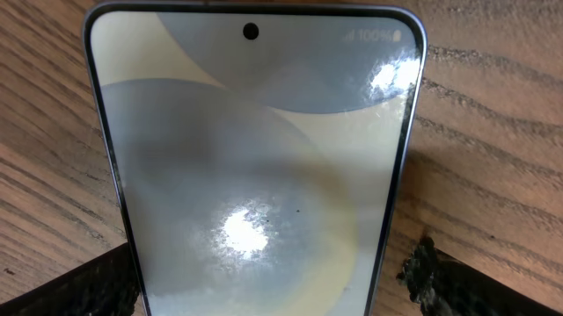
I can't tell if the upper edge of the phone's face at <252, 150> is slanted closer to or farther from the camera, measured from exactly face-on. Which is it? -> closer
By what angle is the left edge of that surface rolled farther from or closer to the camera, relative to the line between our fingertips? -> 1 degree farther
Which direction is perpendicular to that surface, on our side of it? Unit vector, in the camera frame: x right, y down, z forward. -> [-0.02, 0.38, -0.93]
